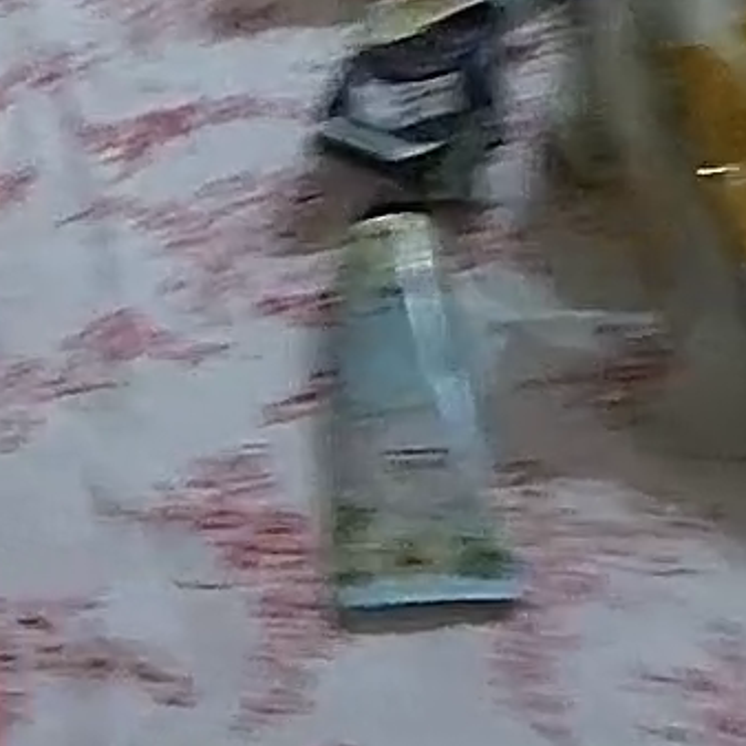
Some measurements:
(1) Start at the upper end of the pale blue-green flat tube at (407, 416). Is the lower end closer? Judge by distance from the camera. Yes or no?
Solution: Yes.
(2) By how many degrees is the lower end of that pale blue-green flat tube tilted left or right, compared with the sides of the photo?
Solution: 5 degrees right.
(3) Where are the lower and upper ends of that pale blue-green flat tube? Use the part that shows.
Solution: (427, 617) and (389, 213)
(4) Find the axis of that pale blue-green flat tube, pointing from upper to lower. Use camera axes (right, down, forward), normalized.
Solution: x=0.05, y=0.77, z=-0.63
